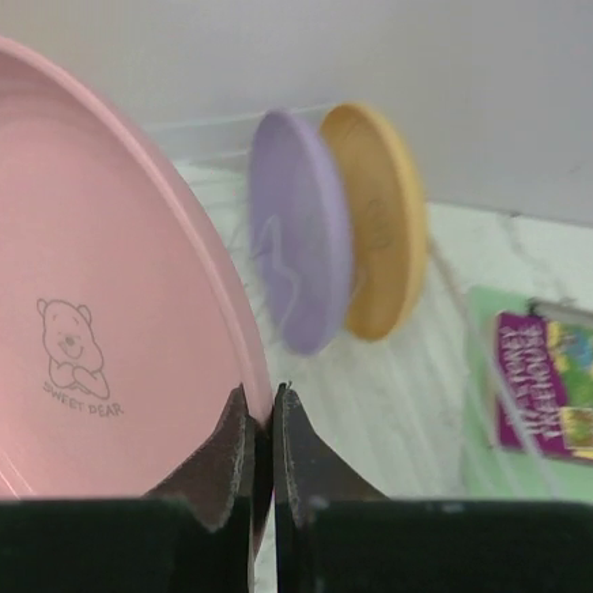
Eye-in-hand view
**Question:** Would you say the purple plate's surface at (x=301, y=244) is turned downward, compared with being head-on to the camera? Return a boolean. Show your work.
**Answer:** Normal (right, down, forward): [-0.92, 0.18, -0.34]
Result: True

